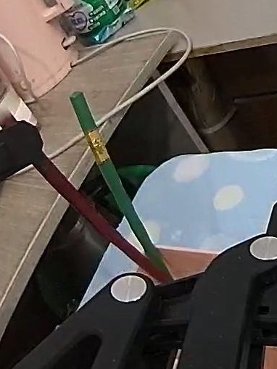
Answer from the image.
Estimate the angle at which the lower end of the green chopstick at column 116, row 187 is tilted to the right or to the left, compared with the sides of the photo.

Right by 27°

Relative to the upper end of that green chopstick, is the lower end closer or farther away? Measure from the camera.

Farther away

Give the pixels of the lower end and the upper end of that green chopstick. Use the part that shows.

column 167, row 278 and column 74, row 92

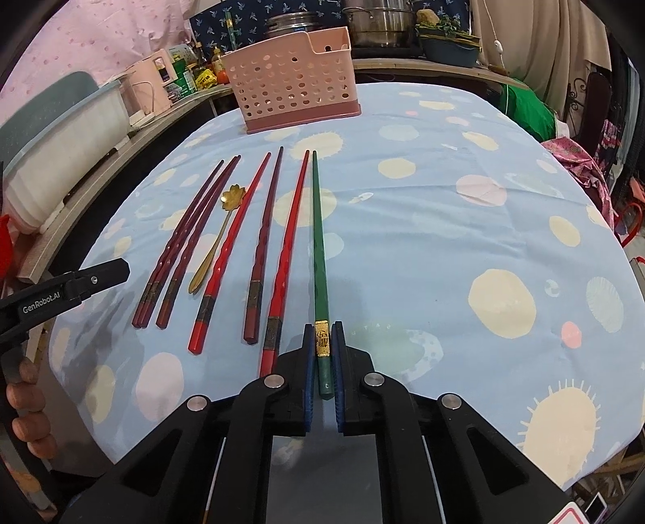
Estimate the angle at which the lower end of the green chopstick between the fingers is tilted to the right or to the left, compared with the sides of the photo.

Right by 3°

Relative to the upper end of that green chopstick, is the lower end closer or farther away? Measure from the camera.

Closer

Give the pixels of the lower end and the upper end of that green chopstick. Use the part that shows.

column 326, row 399 and column 314, row 150

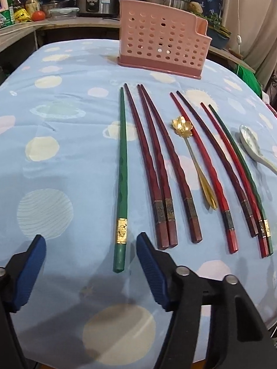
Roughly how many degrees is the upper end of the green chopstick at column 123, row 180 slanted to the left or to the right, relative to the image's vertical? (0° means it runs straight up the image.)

Right by 1°

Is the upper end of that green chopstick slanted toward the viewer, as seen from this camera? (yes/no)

No

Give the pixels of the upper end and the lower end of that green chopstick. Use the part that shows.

column 121, row 87 and column 118, row 273

